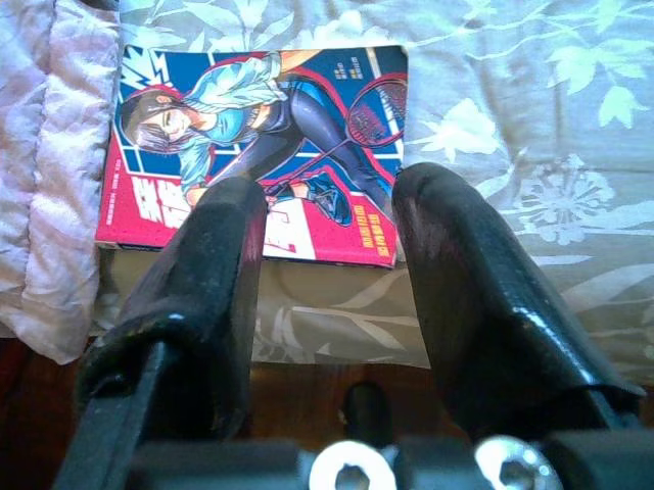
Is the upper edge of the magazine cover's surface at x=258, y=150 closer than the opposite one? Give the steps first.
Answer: Normal (right, down, forward): x=-0.10, y=-0.13, z=-0.99
Result: No
